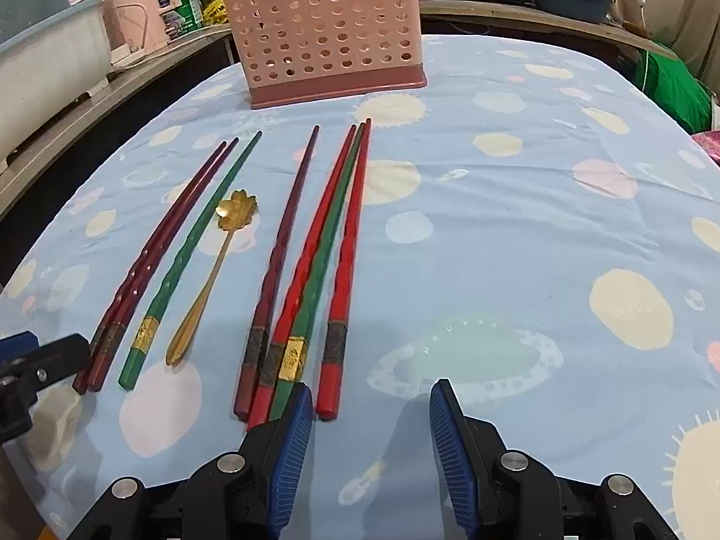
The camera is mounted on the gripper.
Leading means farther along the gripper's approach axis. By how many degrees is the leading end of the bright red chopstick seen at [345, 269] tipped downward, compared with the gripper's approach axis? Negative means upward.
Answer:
-38
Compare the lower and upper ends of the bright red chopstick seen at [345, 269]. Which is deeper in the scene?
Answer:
upper
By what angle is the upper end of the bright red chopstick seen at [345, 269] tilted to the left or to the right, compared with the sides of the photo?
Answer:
8 degrees right
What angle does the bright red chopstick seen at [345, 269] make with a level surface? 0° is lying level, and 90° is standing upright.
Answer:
0 degrees
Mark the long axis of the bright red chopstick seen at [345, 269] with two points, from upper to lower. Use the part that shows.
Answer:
[368, 119] and [325, 420]
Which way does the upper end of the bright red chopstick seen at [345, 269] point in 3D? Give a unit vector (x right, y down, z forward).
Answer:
[0.08, -0.73, 0.67]
